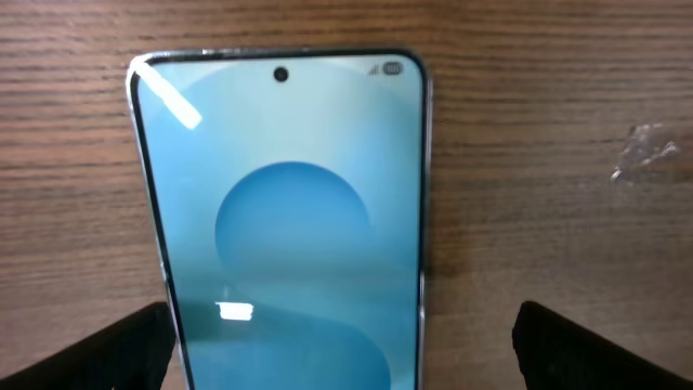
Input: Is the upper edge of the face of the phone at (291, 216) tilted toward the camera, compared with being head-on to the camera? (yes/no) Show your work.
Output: Normal (right, down, forward): x=0.09, y=0.26, z=-0.96
Result: yes
